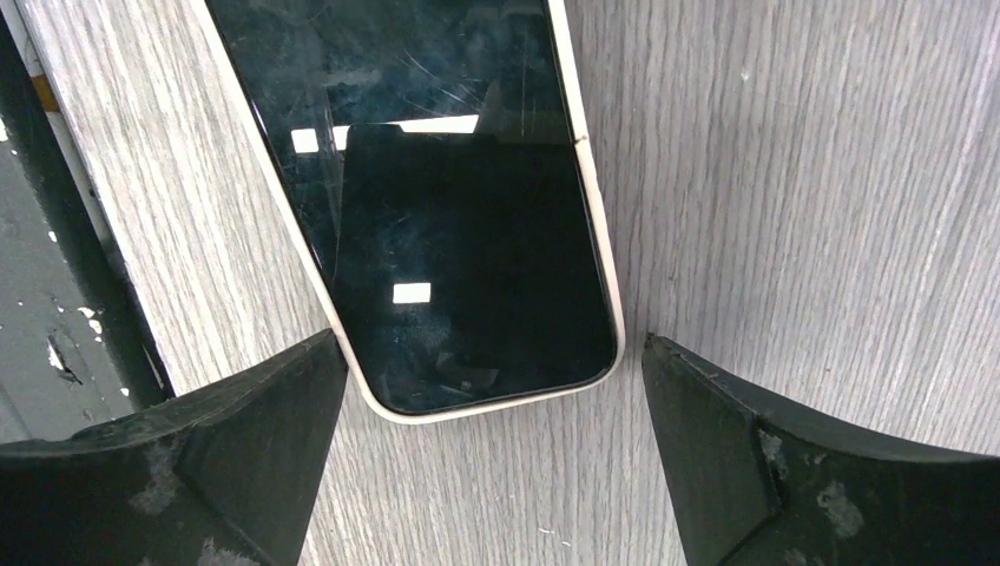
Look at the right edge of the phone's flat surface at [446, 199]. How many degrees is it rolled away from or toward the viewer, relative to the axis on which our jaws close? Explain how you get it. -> Normal (right, down, forward): [-0.01, 0.38, -0.93]
Line between the fingertips: [1.00, 0.01, 0.00]
Result: 0 deg.
